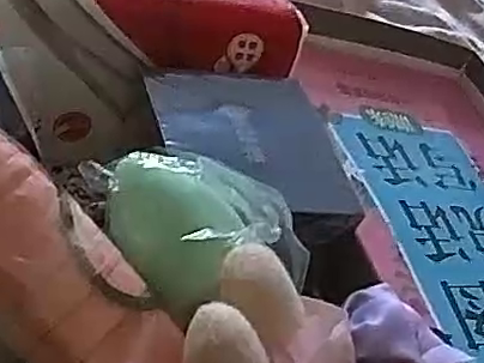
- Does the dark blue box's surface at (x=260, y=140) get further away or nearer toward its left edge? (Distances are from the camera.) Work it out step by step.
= Normal (right, down, forward): [0.33, -0.67, -0.66]
Result: Nearer
